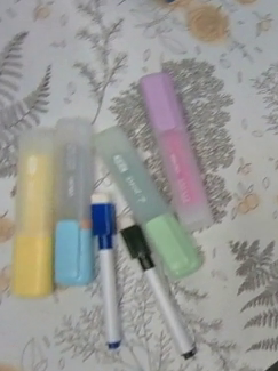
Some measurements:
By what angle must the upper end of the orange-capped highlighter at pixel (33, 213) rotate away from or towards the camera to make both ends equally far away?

turn it towards the camera by 8 degrees

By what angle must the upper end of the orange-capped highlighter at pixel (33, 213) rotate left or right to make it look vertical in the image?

turn it left by 1 degree

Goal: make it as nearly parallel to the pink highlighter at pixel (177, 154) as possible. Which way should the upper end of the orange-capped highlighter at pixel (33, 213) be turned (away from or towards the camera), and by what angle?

turn it away from the camera by 1 degree

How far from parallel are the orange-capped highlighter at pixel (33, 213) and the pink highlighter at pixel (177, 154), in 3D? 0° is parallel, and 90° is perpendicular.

16 degrees

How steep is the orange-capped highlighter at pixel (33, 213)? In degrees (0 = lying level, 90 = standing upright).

2 degrees

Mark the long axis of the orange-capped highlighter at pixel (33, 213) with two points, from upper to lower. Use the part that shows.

(35, 127) and (31, 297)

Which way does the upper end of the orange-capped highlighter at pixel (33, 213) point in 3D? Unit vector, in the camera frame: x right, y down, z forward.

x=0.03, y=-0.98, z=0.19

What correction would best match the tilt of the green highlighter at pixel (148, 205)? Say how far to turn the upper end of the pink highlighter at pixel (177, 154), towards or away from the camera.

turn it away from the camera by 8 degrees

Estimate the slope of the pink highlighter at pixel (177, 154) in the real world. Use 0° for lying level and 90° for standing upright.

4 degrees

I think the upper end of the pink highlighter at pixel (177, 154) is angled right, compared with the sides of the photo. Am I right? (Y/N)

N

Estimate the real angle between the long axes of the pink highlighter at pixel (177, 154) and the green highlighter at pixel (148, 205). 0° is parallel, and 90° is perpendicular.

16 degrees

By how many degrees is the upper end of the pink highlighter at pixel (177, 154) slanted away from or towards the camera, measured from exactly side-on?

away from the camera by 13 degrees

